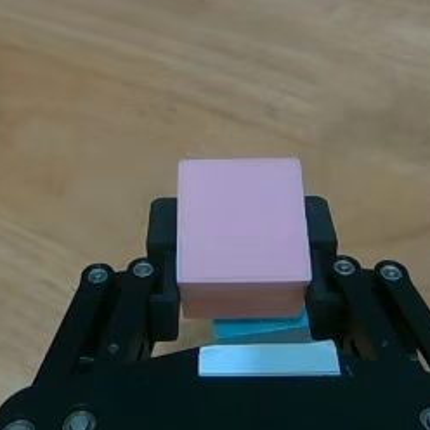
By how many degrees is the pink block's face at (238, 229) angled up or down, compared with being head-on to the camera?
up by 23°
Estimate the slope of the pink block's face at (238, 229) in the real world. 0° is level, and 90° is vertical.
7°
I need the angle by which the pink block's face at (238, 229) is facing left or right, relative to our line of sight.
right by 2°
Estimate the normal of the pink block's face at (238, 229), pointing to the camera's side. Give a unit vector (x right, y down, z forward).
(0.00, -0.40, -0.91)
